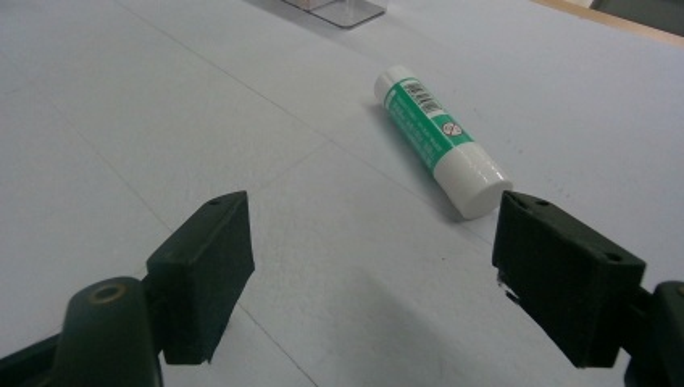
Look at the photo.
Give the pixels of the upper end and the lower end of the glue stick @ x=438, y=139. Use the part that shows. x=385, y=71 and x=491, y=210
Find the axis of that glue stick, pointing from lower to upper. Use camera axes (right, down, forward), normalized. (-0.35, -0.75, 0.57)
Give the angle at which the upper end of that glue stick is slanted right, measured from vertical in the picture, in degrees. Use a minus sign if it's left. -37
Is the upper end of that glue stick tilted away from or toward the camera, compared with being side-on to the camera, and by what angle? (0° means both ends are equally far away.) Away by 36°.
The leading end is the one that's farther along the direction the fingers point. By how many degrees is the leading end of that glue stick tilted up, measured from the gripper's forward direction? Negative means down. 34
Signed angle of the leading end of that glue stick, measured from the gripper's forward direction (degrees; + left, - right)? 24
